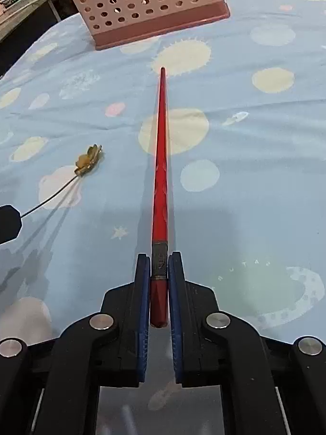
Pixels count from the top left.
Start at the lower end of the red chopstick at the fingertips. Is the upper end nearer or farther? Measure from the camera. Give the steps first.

Ends: upper x=162, y=67; lower x=159, y=327
Axis, lower to upper (right, down, forward): x=0.00, y=-0.76, z=0.65
Result: farther

